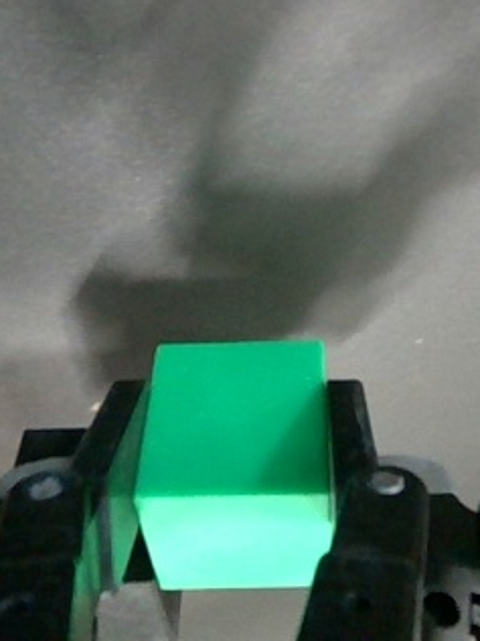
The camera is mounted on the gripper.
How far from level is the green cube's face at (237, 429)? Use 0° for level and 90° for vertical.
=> 87 degrees.
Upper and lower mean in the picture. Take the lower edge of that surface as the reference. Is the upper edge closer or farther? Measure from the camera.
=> Farther.
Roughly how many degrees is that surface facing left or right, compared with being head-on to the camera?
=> Left by 3 degrees.
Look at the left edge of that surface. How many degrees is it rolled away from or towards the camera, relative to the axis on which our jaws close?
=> Towards the camera by 1 degree.
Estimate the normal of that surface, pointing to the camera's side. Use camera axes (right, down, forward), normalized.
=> [-0.04, -0.67, -0.74]
